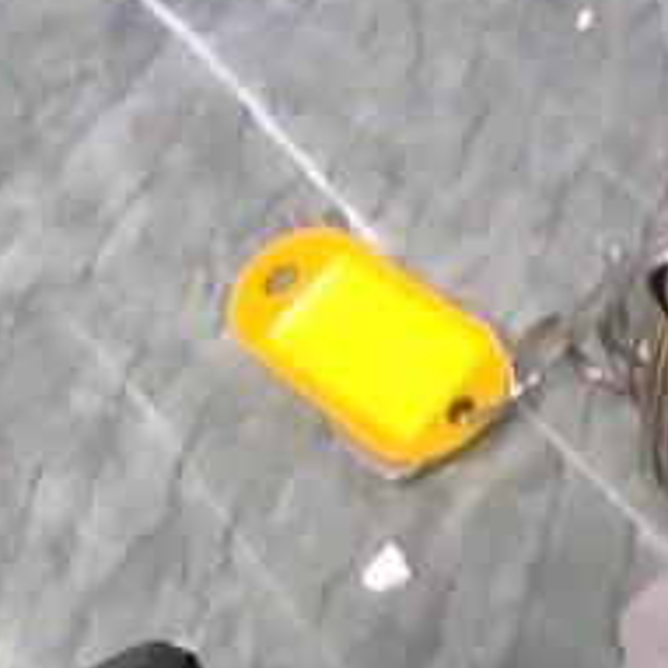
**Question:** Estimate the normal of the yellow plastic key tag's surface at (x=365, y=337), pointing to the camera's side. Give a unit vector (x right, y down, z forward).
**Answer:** [-0.38, -0.55, -0.75]

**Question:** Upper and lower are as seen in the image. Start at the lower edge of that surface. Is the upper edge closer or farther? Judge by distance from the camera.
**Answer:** farther

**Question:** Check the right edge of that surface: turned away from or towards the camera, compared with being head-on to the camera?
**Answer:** towards the camera

